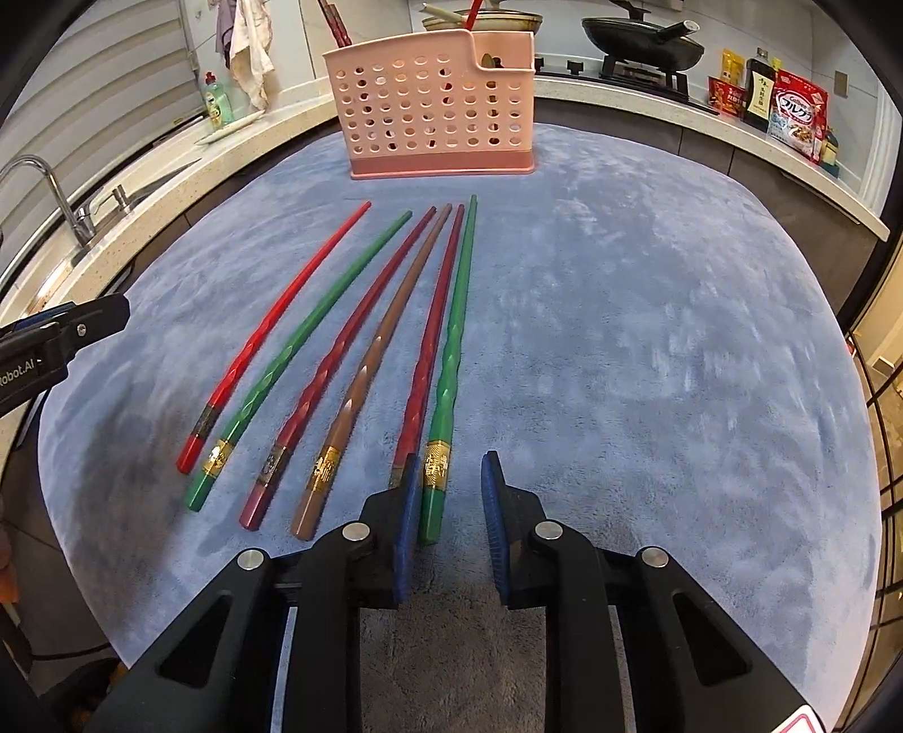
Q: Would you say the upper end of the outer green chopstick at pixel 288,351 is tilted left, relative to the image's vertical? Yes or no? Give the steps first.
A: Ends: upper 411,211; lower 189,508
Result: no
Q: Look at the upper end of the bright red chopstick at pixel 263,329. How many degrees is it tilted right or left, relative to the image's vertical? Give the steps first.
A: Ends: upper 370,201; lower 180,472
Result: right by 35°
